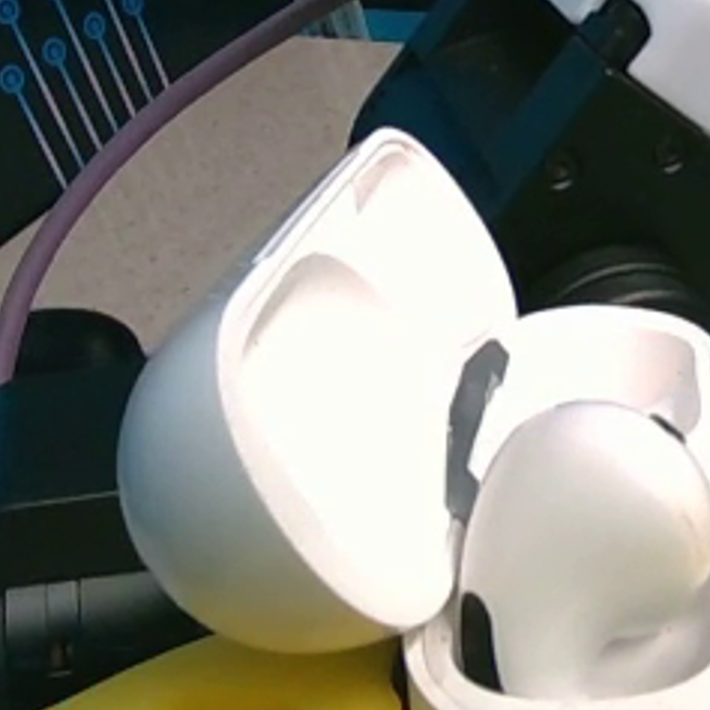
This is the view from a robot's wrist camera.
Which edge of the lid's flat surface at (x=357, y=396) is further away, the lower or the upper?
upper
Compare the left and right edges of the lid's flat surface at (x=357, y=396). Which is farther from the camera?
right
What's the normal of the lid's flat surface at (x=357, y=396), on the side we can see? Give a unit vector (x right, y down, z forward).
[0.64, -0.35, -0.68]
